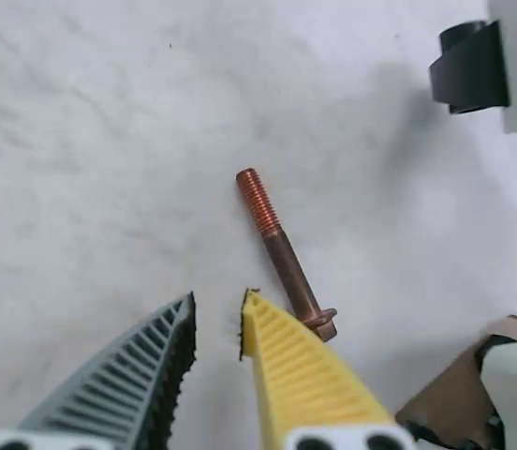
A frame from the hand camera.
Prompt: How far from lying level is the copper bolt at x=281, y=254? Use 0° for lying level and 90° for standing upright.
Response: 1°

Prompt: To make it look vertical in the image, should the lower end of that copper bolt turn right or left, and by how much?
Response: turn it 26° left

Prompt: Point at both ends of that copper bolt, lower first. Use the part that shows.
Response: x=324, y=342 and x=241, y=170

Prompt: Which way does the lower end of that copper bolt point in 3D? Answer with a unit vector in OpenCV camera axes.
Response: [0.43, 0.90, -0.03]

